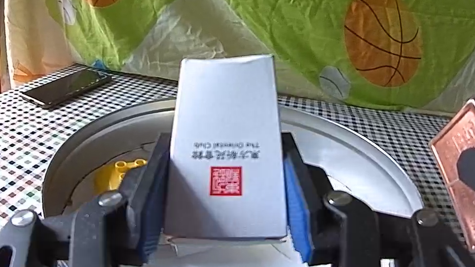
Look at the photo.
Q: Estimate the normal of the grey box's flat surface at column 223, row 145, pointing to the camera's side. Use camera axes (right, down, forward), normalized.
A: x=-0.02, y=-0.43, z=-0.90
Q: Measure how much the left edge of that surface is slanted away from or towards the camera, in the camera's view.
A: away from the camera by 4°
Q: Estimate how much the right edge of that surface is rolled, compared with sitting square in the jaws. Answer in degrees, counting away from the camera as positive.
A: -4
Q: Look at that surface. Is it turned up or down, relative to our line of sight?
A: up
